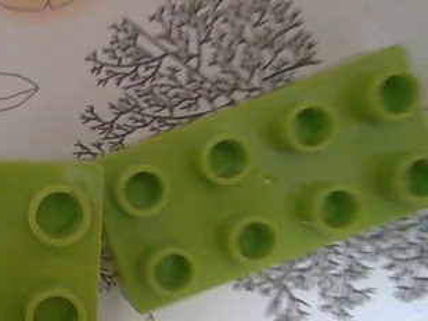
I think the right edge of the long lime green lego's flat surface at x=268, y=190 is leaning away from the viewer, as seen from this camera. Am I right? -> Yes.
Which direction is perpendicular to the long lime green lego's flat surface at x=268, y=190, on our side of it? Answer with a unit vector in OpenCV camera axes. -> (0.36, 0.01, -0.93)
